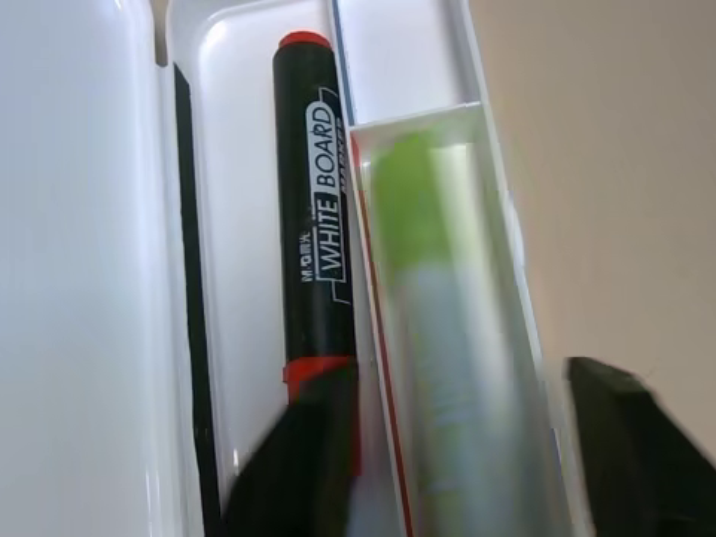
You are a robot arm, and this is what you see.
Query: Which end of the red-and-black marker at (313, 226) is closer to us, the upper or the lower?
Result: Lower
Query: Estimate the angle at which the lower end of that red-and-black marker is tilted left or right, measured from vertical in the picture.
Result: Right by 3 degrees
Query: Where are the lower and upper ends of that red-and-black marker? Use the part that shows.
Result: (321, 397) and (303, 31)
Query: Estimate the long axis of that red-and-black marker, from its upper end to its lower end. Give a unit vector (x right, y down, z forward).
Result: (0.06, 0.92, -0.38)
